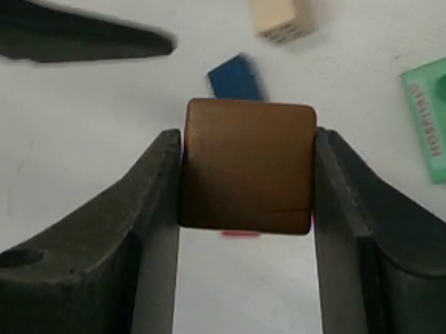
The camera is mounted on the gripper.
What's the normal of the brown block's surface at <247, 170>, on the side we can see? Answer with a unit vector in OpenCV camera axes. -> x=-0.03, y=-0.01, z=-1.00
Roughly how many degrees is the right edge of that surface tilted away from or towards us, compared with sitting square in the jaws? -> 2 degrees away from us
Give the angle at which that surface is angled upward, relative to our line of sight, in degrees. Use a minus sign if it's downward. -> 0
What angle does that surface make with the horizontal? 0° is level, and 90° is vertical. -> 33 degrees
